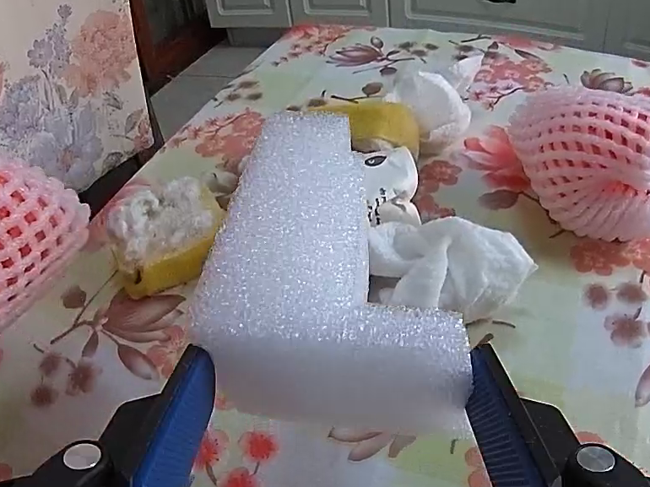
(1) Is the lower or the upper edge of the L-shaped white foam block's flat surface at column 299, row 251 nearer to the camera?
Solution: lower
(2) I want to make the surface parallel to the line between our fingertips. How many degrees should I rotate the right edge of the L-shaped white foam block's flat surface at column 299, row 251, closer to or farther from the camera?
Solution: turn it 1 deg farther from the camera
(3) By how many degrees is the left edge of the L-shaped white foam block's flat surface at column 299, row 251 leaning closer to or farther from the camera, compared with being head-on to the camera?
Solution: 6 deg farther
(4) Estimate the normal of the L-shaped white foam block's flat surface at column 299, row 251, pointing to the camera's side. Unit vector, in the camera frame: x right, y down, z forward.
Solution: x=-0.04, y=-0.65, z=-0.76
